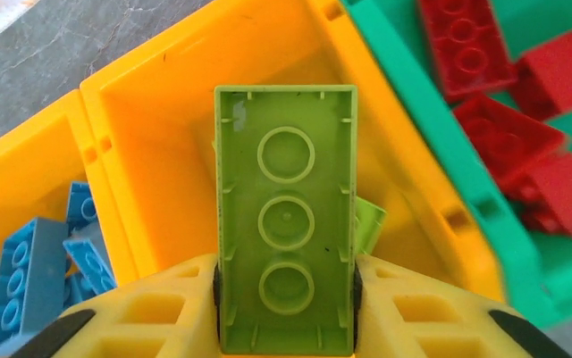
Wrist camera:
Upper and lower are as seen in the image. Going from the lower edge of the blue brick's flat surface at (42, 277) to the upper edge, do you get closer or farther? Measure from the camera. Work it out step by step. Normal (right, down, forward): [0.75, -0.49, -0.45]
Result: farther
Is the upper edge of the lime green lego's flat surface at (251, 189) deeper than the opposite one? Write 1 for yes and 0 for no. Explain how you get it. Normal (right, down, forward): [-0.03, 0.13, -0.99]
Result: 0
